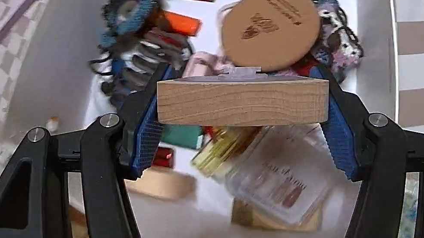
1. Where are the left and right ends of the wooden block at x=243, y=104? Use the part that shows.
x=157, y=101 and x=329, y=100
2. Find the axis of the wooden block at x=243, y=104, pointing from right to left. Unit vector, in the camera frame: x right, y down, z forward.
x=-0.98, y=-0.02, z=0.21
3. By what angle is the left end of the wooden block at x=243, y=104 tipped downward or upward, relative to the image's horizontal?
0°.
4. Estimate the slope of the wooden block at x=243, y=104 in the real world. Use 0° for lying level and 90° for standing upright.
6°.
